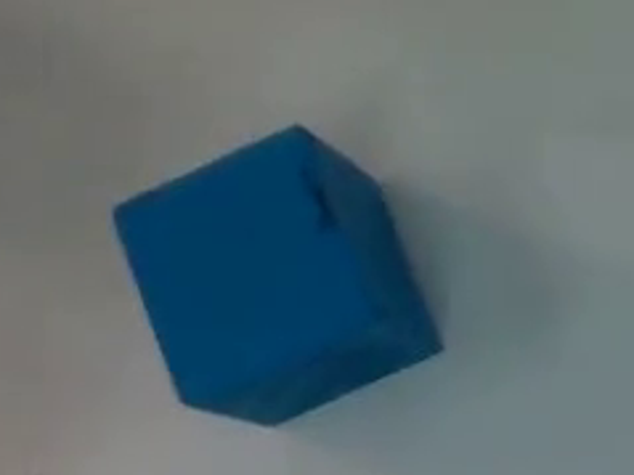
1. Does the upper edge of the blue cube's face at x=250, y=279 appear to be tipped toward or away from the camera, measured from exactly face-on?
Away from the camera
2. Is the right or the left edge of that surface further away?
The left edge
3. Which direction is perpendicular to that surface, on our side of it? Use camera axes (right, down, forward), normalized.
[-0.35, -0.25, -0.90]
